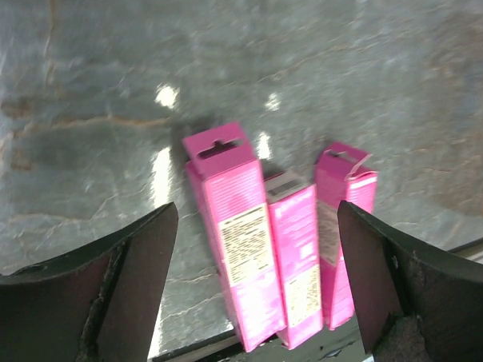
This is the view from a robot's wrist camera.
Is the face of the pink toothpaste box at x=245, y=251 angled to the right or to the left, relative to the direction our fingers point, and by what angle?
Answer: right by 35°
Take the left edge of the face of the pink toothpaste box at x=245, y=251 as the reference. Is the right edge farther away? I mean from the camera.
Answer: yes
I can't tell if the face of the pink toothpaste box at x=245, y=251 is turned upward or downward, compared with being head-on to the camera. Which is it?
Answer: down
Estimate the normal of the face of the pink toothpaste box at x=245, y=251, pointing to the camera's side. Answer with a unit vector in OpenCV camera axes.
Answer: [0.48, 0.35, -0.80]
